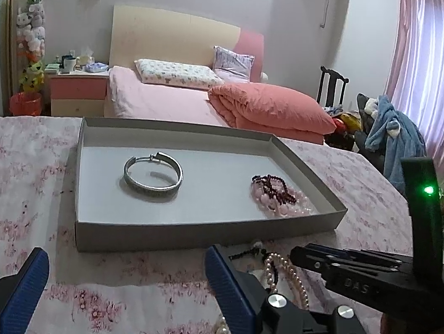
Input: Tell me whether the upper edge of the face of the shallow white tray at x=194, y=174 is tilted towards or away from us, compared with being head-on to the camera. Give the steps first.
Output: Normal (right, down, forward): (0.30, -0.83, -0.48)
Result: Away from us.
